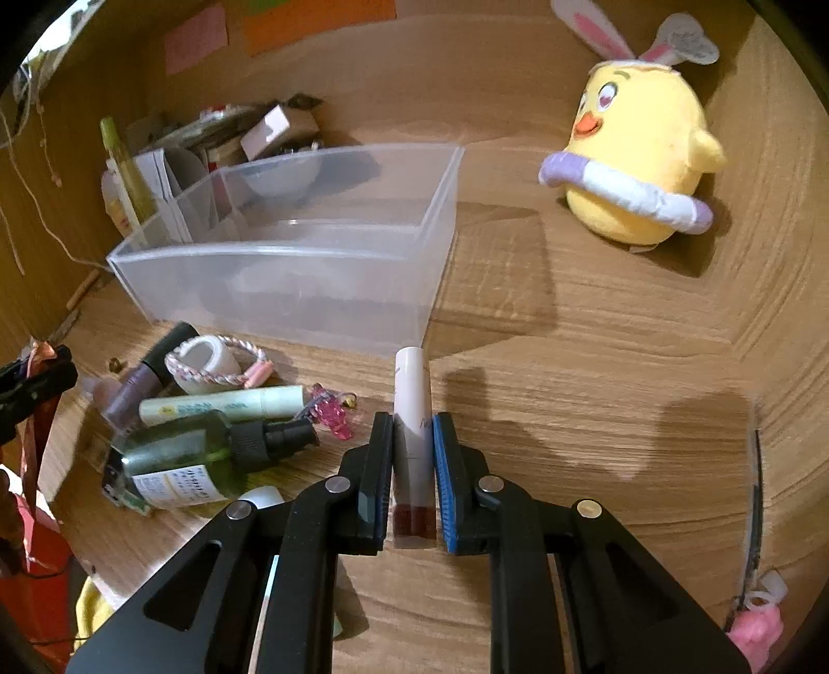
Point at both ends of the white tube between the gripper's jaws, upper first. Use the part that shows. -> (413, 347) and (413, 546)
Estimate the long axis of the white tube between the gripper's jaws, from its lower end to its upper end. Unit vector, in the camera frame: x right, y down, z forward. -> x=0.00, y=-0.72, z=0.70
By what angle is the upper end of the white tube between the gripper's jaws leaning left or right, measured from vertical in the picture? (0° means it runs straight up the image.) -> 0 degrees
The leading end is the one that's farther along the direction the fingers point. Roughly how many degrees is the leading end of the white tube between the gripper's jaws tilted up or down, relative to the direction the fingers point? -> 32 degrees up
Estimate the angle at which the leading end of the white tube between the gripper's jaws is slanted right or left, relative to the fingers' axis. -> 1 degree right
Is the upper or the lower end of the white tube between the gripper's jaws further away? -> The upper end
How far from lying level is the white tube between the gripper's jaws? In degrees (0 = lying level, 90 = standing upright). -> 2 degrees
